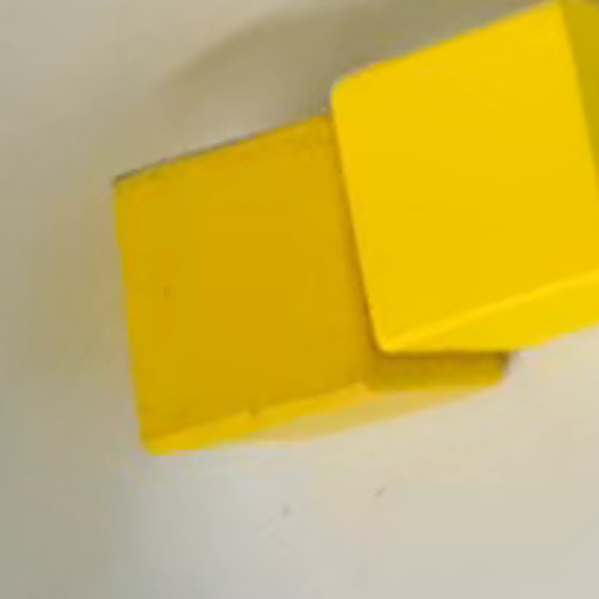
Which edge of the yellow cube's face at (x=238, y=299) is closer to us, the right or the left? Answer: the right edge
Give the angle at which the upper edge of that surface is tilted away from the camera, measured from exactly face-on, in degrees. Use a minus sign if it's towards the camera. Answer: 4
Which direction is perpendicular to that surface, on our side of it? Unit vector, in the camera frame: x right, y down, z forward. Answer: x=-0.56, y=-0.06, z=-0.82
